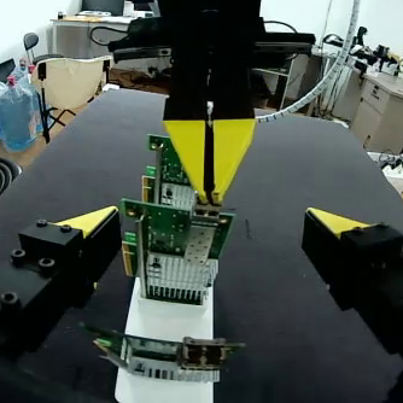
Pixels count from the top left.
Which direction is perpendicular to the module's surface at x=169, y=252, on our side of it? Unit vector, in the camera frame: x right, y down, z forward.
x=-0.07, y=0.61, z=-0.79

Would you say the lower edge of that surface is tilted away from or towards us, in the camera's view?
away

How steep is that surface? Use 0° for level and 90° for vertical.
83°

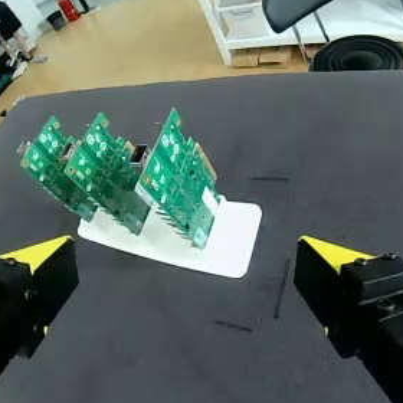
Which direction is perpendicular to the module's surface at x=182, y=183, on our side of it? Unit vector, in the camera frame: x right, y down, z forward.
x=0.88, y=0.09, z=-0.46

